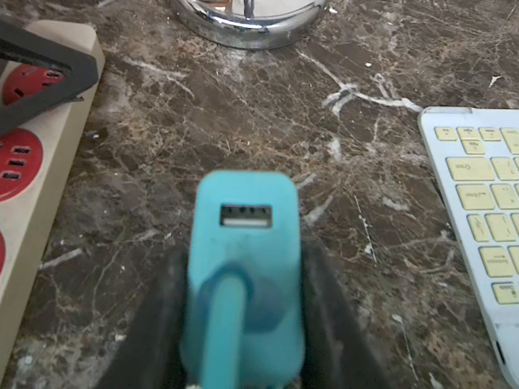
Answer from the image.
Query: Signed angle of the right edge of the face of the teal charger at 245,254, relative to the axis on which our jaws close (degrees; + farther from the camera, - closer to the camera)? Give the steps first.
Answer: Normal (right, down, forward): [0.06, -0.24, -0.97]
Line between the fingertips: [1.00, 0.00, 0.04]
Result: 1
